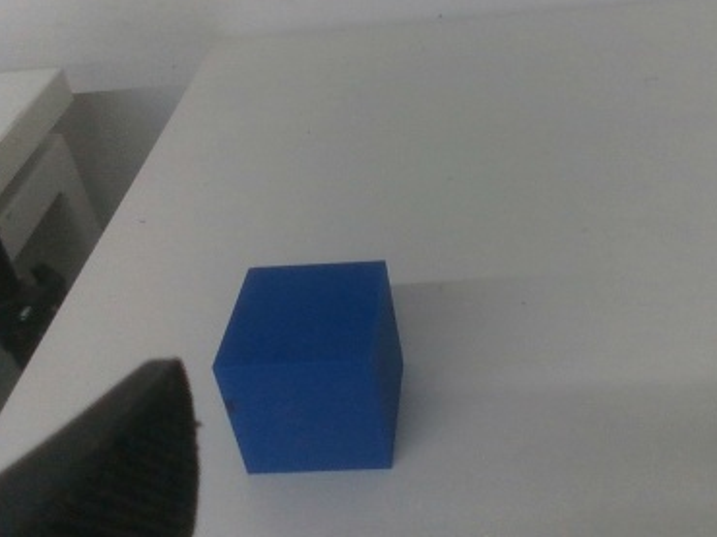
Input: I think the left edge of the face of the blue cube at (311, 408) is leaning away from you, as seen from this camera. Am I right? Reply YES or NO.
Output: YES
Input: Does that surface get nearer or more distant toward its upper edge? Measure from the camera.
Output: nearer
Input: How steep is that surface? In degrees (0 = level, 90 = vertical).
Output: 87°
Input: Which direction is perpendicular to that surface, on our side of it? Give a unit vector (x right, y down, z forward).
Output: x=-0.08, y=0.66, z=-0.75
